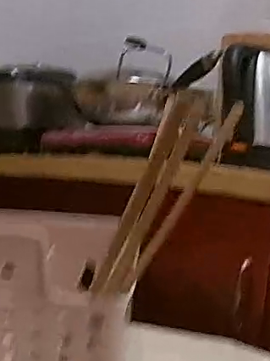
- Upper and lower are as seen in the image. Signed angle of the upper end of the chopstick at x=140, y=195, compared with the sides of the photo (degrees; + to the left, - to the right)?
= -25
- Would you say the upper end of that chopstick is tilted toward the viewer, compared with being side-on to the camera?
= Yes
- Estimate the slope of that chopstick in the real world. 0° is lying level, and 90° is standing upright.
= 52°
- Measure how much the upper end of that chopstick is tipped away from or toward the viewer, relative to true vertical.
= Toward by 34°
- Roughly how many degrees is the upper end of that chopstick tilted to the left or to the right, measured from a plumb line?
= Right by 21°
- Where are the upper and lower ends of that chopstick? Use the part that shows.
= x=183, y=97 and x=93, y=293
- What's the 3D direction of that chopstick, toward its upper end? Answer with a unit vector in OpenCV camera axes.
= x=0.34, y=-0.75, z=-0.57
